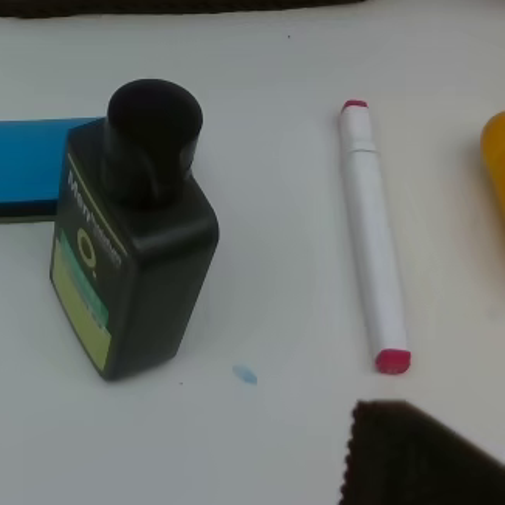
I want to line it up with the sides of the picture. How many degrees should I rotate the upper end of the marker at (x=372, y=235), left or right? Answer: Turn it 9° right.
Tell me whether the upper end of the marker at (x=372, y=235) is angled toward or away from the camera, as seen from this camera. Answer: Away from the camera.
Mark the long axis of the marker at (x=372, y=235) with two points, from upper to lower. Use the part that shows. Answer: (x=351, y=101) and (x=394, y=373)
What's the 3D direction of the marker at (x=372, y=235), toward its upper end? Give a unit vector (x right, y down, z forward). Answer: x=-0.05, y=-0.82, z=0.57
